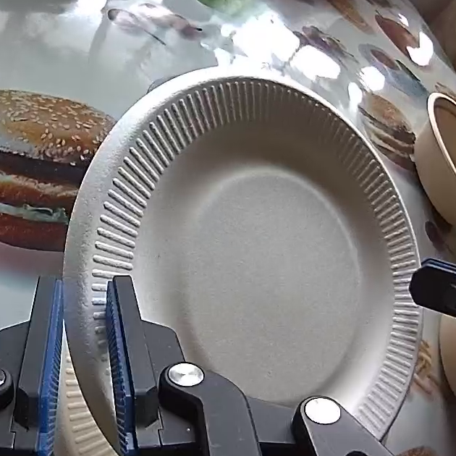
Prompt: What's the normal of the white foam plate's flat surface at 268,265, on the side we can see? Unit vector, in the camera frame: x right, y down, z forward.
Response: x=0.57, y=-0.25, z=-0.78

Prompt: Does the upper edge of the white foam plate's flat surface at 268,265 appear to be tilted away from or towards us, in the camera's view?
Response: Away

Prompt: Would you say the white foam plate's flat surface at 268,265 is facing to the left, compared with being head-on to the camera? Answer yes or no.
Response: No

